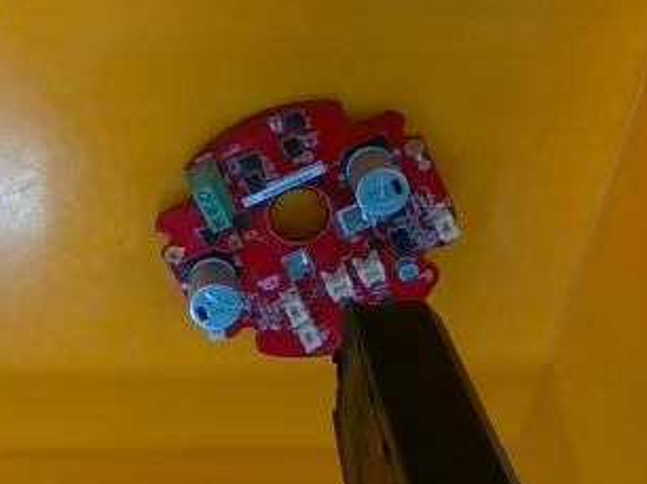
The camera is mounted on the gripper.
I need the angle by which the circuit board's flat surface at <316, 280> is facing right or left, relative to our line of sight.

right by 10 degrees

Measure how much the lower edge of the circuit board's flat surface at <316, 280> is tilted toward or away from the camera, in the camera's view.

away by 32 degrees

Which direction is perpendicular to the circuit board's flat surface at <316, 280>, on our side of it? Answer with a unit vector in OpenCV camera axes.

[0.16, 0.49, -0.86]

